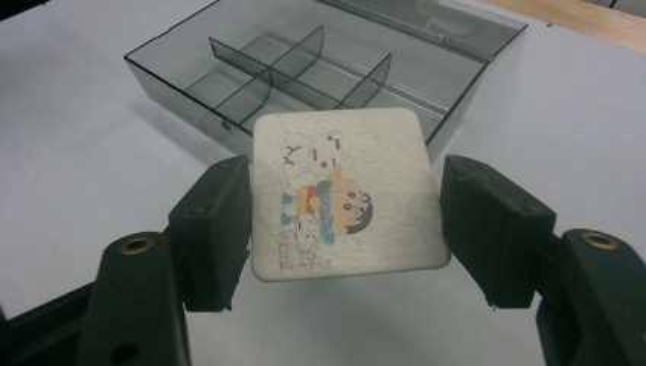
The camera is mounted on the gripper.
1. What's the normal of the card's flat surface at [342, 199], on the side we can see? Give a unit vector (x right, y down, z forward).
x=0.01, y=-0.36, z=-0.93
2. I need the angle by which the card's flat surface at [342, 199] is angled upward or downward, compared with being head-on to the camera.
18° upward
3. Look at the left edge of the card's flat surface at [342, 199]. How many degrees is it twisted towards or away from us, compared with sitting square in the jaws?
0°
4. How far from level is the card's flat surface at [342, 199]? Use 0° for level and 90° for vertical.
13°
